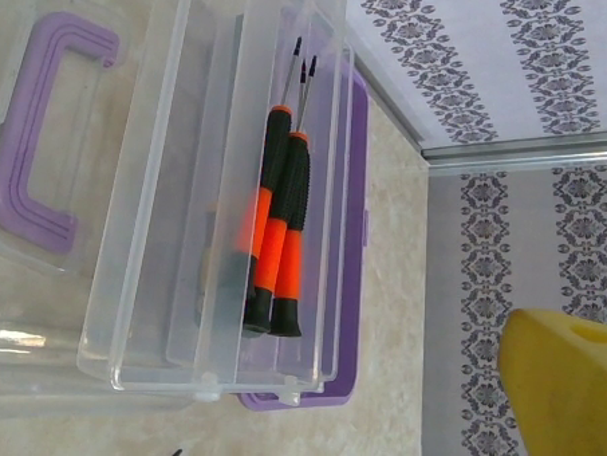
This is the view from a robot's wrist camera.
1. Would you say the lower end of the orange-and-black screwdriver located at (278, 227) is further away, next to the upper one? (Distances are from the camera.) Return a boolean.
false
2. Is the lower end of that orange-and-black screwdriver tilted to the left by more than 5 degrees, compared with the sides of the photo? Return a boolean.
true
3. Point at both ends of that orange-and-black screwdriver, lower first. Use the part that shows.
(252, 331) and (303, 128)
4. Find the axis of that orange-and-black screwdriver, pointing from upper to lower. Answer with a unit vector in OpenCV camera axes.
[-0.23, 0.93, -0.30]
